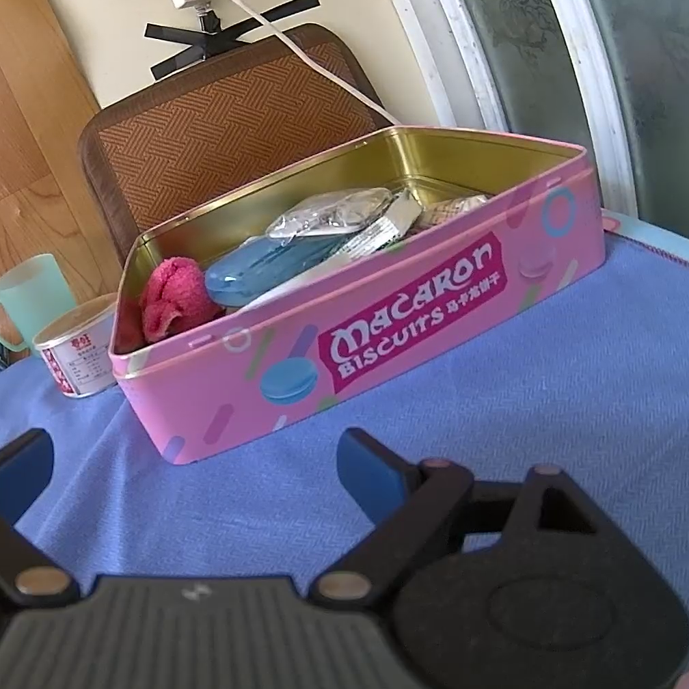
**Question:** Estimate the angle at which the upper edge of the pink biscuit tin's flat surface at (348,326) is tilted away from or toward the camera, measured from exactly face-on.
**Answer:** toward the camera by 25 degrees

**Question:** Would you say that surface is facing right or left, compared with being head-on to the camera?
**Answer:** right

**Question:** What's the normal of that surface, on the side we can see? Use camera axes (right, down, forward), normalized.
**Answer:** (0.32, 0.43, -0.85)

